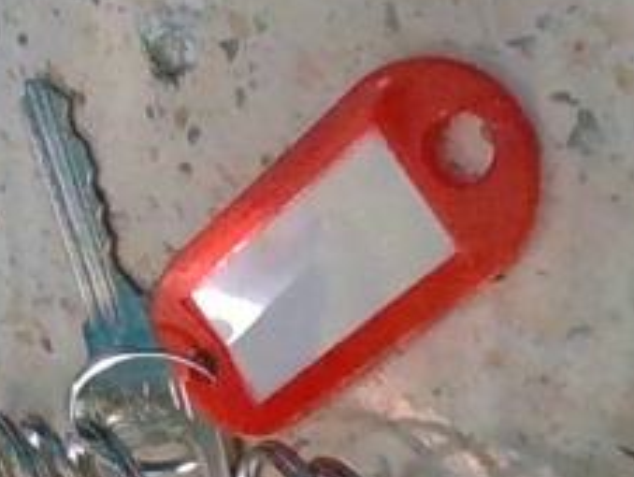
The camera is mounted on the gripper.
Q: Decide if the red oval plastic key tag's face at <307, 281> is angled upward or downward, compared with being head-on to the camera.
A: downward
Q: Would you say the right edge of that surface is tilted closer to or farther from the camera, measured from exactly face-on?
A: closer to the camera
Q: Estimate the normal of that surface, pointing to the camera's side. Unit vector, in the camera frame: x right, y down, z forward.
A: [-0.55, 0.18, -0.82]
